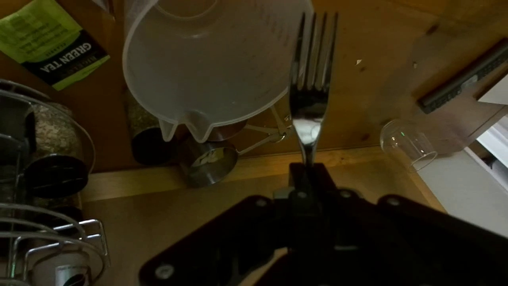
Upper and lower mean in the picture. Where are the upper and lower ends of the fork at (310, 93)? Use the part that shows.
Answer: (315, 13) and (305, 166)
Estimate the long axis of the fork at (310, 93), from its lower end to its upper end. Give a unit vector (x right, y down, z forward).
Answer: (0.05, -1.00, -0.08)
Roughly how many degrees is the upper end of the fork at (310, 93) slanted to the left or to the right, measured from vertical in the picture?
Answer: 4° to the right.
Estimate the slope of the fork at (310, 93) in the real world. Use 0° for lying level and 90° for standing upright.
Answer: 42°.
